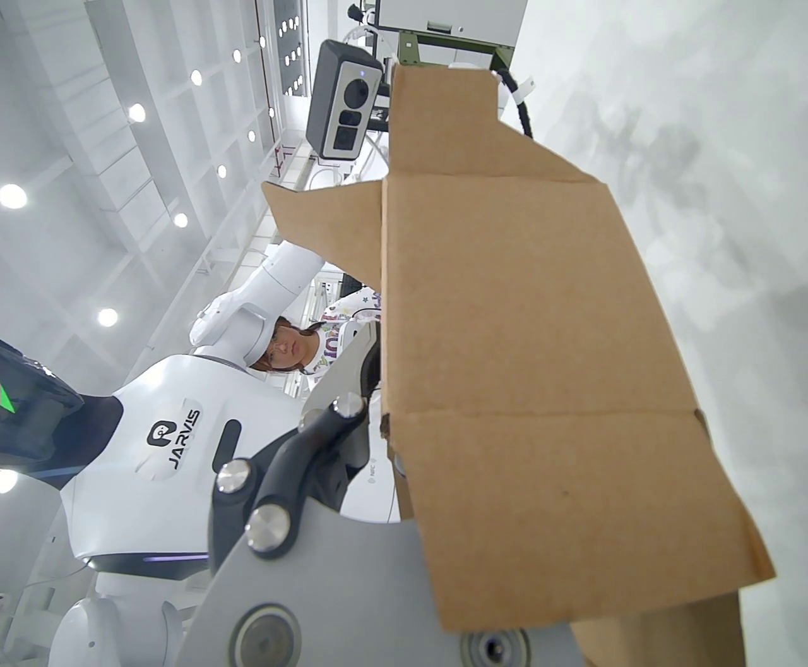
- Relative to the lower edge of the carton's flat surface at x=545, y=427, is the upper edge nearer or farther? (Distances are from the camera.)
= farther
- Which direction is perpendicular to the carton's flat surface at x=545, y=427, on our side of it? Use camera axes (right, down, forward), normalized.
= x=0.03, y=-0.48, z=-0.88
